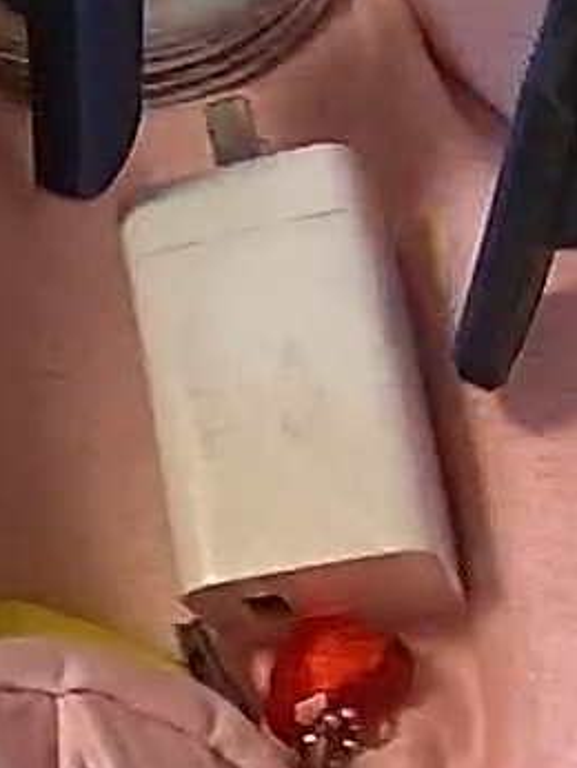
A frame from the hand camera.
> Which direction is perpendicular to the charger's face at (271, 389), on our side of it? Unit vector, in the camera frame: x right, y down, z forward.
(-0.21, -0.41, -0.89)
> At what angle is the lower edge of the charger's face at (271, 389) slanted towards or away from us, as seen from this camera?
towards by 25°
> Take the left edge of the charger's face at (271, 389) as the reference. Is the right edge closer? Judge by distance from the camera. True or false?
true
